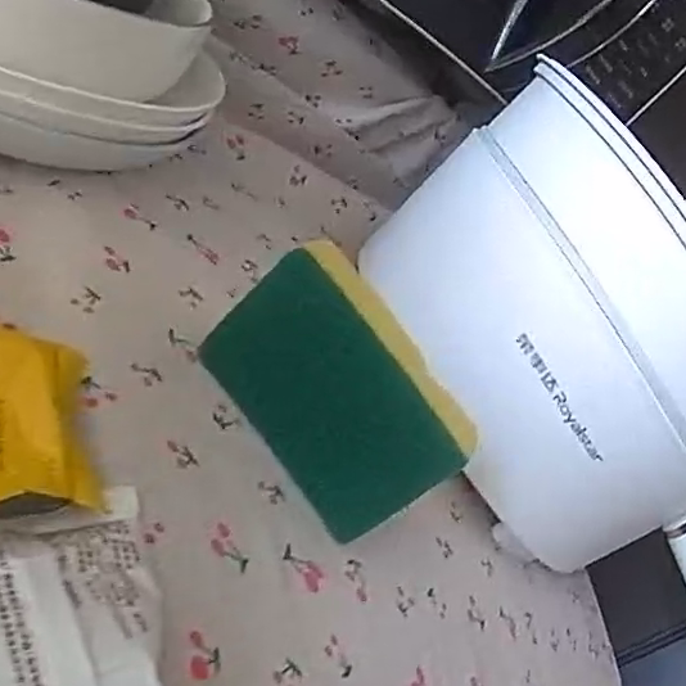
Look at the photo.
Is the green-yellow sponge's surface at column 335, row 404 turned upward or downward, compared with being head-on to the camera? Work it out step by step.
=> Normal (right, down, forward): x=-0.31, y=0.19, z=-0.93
Result: downward
